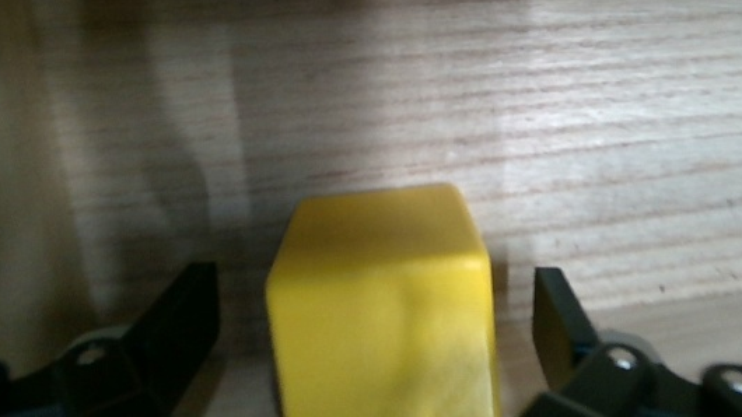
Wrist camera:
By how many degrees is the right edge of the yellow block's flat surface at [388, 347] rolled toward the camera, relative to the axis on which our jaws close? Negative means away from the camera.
-4
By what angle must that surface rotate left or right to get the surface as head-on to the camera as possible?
turn it 2 degrees left
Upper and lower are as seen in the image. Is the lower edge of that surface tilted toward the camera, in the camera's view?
nope
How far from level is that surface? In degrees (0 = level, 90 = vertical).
2 degrees
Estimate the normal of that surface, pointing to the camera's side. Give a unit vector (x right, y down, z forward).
[0.00, 0.32, -0.95]
